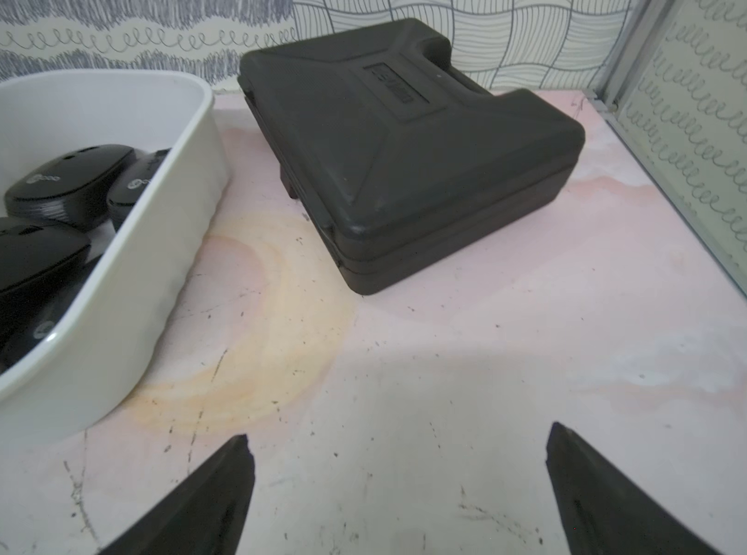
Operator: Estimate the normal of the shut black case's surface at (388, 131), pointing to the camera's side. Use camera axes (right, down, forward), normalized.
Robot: [-0.04, -0.57, -0.82]
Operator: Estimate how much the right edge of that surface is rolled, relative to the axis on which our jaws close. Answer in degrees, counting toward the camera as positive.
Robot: -2
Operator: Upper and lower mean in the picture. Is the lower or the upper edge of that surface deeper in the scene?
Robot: The upper edge
